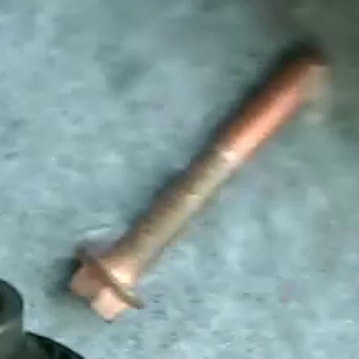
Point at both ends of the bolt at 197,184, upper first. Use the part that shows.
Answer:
320,55 and 85,303
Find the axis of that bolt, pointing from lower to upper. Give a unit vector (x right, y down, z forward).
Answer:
(0.67, -0.73, 0.12)
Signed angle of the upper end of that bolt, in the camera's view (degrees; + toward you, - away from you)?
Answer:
-8
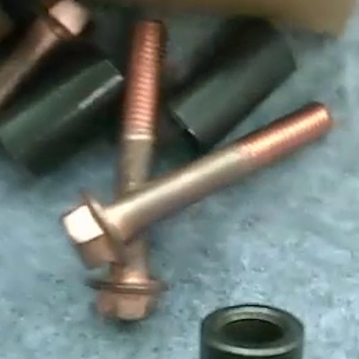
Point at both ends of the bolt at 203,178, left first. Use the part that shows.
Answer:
73,245 and 330,113
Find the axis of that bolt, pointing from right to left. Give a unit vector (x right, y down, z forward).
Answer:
(-0.84, 0.44, -0.31)
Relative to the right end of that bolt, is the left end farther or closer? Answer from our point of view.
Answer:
closer
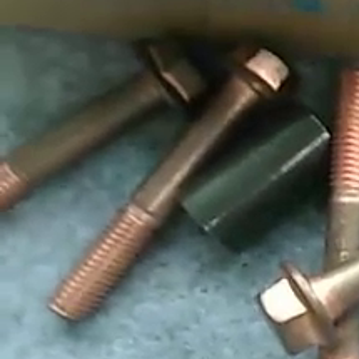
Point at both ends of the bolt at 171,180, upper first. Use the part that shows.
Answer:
271,53 and 63,317
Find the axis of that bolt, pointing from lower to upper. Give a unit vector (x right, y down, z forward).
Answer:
(0.58, -0.81, -0.10)
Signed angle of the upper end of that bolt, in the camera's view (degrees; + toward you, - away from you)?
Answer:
6
